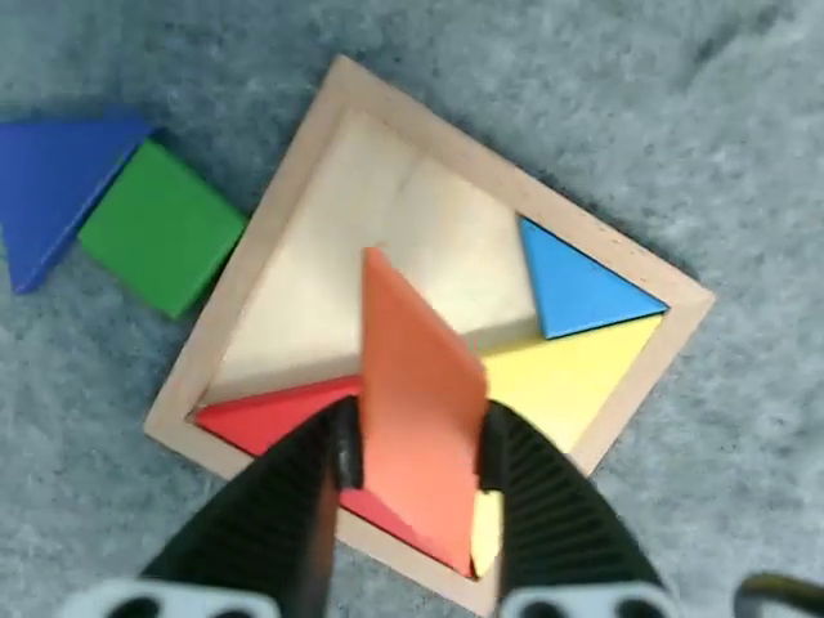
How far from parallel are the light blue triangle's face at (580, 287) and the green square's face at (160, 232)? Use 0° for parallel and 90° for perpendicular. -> 2°
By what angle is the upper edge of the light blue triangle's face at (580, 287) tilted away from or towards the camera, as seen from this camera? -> 8° towards the camera
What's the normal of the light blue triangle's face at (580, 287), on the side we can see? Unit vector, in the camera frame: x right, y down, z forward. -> (-0.04, 0.17, -0.99)
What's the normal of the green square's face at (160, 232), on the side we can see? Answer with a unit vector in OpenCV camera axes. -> (-0.05, 0.21, -0.98)
